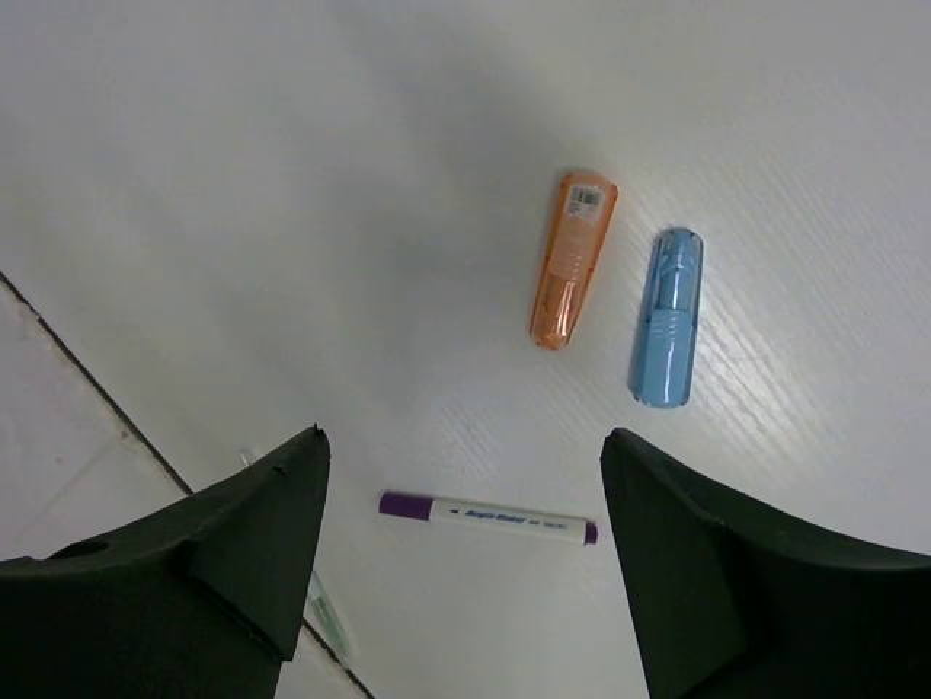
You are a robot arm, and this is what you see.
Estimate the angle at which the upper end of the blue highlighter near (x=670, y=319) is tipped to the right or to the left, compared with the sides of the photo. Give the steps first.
Ends: upper (x=680, y=229); lower (x=659, y=408)
Result: to the right by 7 degrees
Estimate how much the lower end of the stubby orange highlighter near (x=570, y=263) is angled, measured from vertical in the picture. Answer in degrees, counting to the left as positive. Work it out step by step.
Ends: lower (x=547, y=348); upper (x=593, y=173)
Result: 15
